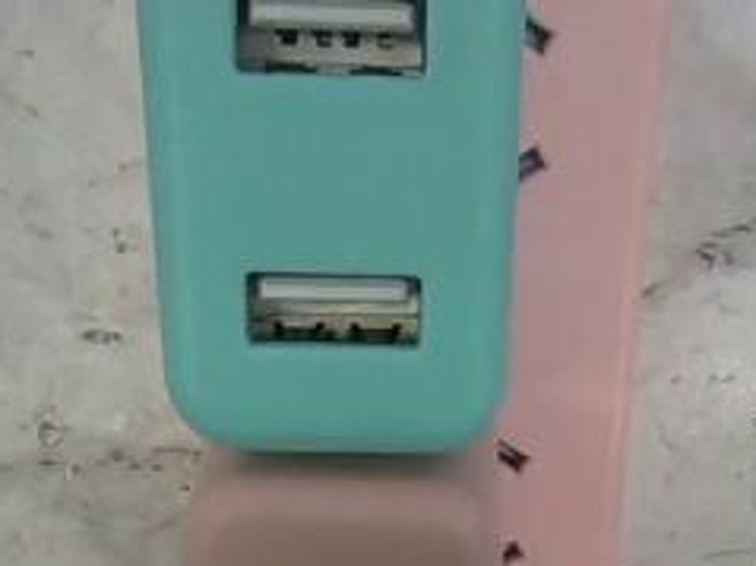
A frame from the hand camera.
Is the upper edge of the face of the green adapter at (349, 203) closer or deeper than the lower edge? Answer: Closer
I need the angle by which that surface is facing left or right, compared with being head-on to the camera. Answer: Left by 2°
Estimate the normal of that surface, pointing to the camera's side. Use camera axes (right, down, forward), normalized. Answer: x=-0.02, y=0.23, z=-0.97
